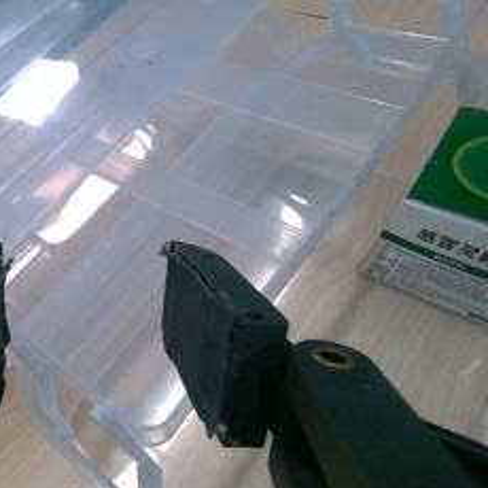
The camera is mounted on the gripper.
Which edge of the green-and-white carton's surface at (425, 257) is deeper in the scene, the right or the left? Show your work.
Normal (right, down, forward): [-0.50, 0.68, -0.54]
Result: Left.
